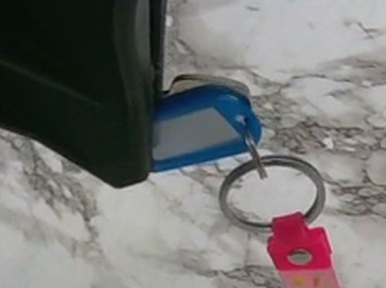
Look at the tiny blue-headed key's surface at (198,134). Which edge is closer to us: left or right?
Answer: Right.
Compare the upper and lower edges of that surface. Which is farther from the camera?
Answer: Lower.
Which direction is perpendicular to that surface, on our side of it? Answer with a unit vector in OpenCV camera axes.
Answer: (-0.18, 0.79, -0.58)
